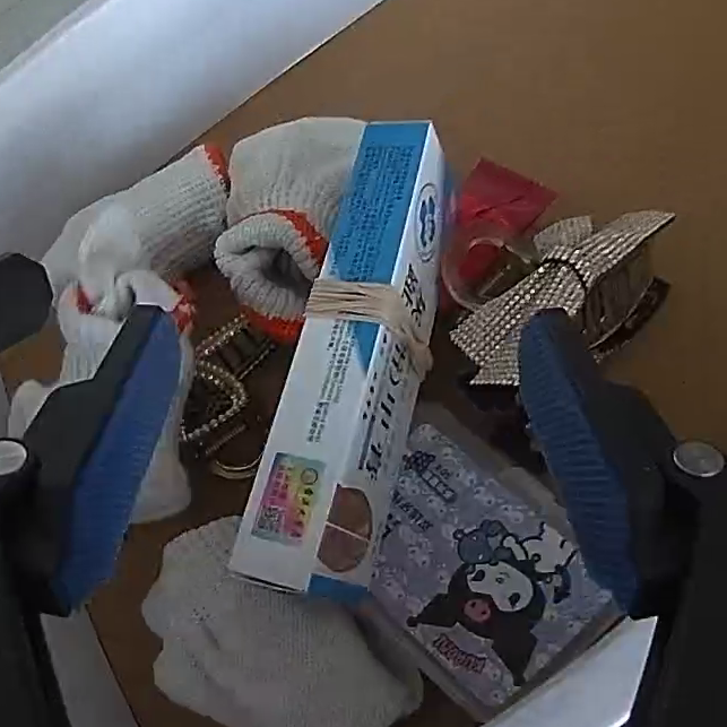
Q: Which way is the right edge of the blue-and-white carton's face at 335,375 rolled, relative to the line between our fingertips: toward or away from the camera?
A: toward the camera
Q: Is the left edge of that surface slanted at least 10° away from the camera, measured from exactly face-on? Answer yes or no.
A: yes
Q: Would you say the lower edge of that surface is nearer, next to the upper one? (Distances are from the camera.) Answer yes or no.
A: yes
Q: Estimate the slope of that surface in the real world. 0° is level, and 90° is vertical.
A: 3°
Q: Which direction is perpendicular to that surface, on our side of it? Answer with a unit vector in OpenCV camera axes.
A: x=-0.27, y=-0.36, z=-0.89
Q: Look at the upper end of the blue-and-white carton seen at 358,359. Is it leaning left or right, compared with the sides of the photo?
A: right
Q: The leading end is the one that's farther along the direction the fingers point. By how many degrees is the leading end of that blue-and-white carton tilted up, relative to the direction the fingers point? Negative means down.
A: 40
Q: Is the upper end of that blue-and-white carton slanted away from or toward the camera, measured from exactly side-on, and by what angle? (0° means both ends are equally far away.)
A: away from the camera by 20°
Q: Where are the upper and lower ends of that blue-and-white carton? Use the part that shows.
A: 415,118 and 296,596
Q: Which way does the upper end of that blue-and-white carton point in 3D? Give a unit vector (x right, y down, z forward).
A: x=0.22, y=-0.93, z=0.29
